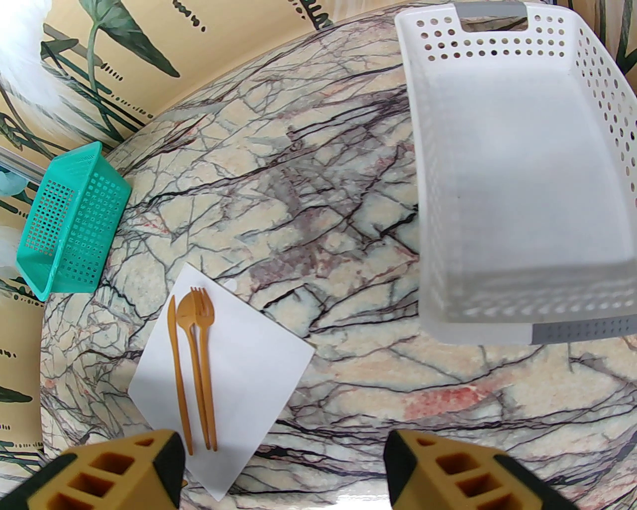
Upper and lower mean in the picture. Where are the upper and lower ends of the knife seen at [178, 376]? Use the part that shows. [170, 295] and [192, 455]
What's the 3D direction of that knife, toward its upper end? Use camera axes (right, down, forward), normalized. [-0.24, -0.87, 0.43]
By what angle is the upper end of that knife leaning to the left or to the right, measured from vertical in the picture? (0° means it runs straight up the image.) 8° to the left
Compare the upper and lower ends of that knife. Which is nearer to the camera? The lower end
